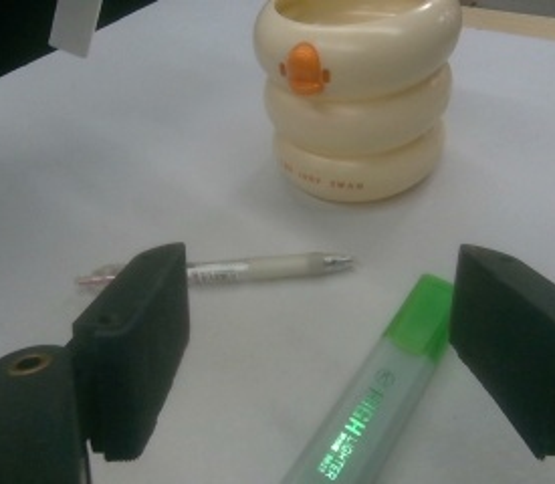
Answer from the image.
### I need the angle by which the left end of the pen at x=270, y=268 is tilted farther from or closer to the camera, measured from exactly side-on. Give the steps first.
Ends: left x=186, y=275; right x=354, y=261
Axis, right to left (right, down, forward): x=-0.99, y=0.09, z=0.10
Result: 7 degrees farther

